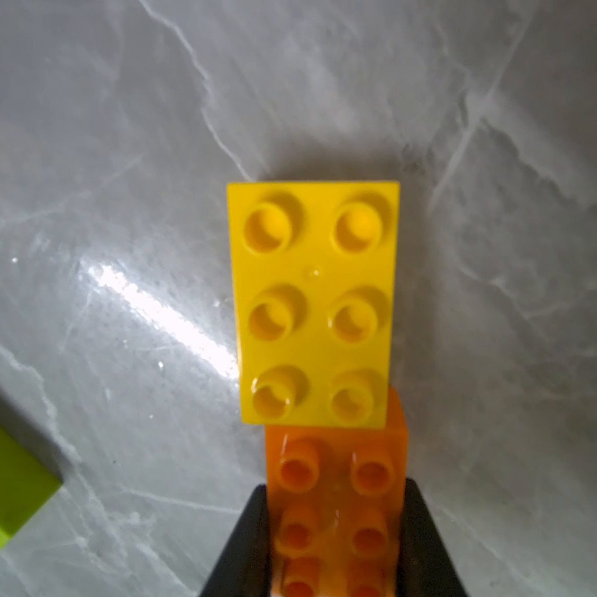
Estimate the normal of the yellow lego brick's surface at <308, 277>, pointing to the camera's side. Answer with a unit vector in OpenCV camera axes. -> [-0.06, 0.22, -0.97]
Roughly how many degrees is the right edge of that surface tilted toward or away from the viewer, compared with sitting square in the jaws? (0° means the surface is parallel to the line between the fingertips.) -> 1° toward the viewer
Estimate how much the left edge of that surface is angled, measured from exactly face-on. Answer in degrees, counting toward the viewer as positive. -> -2
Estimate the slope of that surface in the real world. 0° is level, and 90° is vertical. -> 3°
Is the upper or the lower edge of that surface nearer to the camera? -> the upper edge
